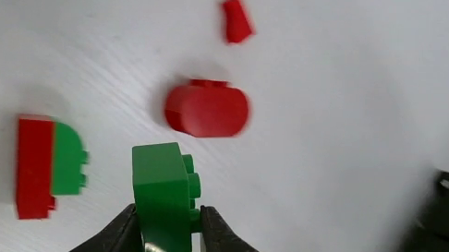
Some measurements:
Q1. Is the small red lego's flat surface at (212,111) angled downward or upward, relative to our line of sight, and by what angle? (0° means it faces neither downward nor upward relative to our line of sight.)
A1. Down by 7°.

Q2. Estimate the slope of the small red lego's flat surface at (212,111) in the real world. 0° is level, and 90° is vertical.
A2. 1°.

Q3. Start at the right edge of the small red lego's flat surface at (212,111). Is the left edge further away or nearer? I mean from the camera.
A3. Nearer.

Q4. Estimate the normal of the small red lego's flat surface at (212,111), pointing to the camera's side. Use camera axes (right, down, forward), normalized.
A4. (0.56, 0.14, -0.82)

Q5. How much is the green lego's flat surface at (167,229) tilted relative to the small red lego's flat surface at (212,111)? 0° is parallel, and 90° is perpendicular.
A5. 23°.

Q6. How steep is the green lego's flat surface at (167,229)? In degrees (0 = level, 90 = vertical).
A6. 24°.

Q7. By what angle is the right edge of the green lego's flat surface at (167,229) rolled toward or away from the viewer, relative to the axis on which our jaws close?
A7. Away by 7°.

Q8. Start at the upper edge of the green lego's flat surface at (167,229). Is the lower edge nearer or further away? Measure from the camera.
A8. Further away.

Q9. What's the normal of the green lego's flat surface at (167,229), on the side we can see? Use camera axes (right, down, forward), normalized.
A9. (0.22, 0.33, -0.92)

